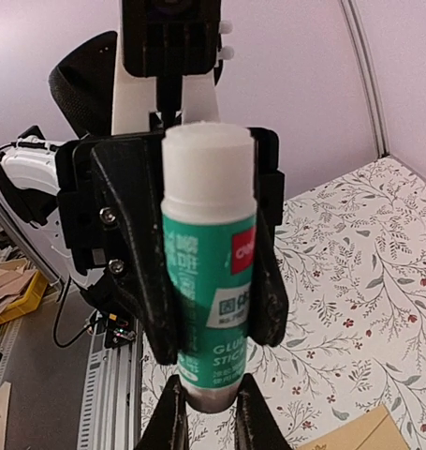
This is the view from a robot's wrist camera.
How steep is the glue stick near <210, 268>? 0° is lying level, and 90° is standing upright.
64 degrees
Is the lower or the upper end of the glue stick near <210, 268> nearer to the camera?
the upper end
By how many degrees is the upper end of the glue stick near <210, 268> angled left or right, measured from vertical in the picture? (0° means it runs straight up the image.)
2 degrees left
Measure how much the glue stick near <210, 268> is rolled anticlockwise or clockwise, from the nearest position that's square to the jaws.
0 degrees
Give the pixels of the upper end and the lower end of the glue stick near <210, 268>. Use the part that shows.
<206, 123> and <215, 412>
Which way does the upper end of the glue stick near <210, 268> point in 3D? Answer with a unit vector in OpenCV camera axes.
[-0.03, -0.93, -0.35]
